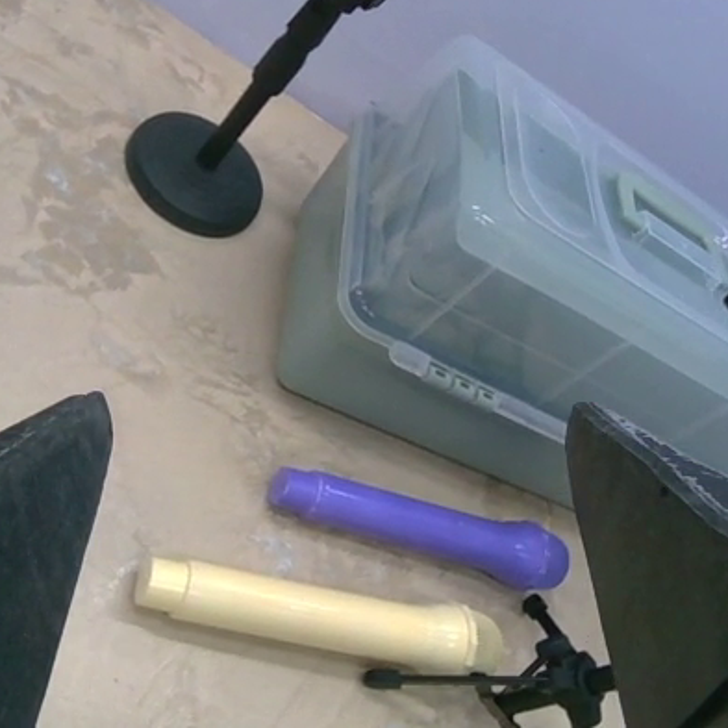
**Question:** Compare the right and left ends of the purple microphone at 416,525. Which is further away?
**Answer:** right

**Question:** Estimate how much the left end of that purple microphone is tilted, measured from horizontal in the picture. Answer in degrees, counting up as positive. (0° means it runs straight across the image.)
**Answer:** 16

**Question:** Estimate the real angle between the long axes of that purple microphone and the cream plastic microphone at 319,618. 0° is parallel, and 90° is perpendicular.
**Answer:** 2 degrees

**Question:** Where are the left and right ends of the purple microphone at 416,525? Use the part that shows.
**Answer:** 270,483 and 567,568

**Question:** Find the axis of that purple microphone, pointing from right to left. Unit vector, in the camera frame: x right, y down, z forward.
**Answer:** x=-0.85, y=-0.32, z=-0.43

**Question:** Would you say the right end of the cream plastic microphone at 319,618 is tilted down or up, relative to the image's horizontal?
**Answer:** down

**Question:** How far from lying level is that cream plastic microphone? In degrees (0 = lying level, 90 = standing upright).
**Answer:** 5 degrees

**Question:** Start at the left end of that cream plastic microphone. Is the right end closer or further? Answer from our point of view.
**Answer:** further

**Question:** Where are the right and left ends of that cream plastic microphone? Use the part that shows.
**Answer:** 504,656 and 136,579

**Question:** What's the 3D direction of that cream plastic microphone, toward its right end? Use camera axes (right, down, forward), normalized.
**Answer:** x=0.86, y=0.31, z=0.40

